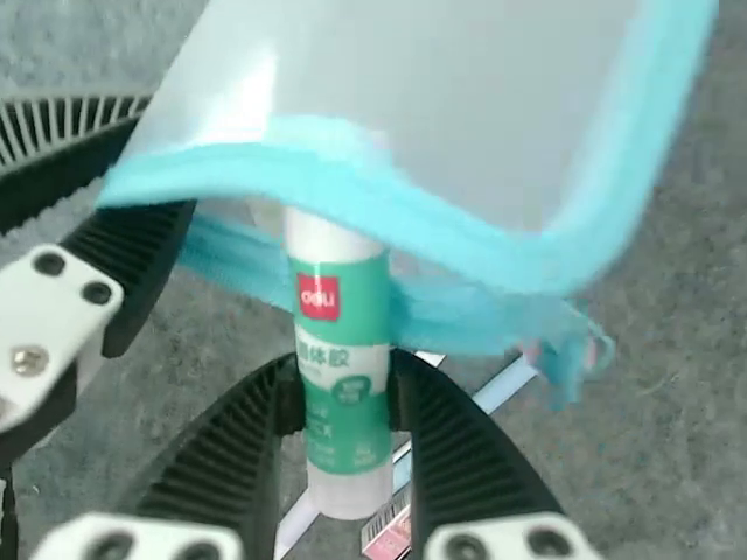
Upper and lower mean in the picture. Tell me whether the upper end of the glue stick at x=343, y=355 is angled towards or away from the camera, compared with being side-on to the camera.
Towards.

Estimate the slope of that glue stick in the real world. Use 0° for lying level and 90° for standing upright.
5°.

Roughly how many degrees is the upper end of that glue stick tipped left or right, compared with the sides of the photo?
2° left.

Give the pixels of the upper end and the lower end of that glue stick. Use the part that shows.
x=337, y=205 and x=349, y=519

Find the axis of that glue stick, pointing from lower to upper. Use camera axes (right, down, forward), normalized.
x=-0.02, y=-0.96, z=-0.28

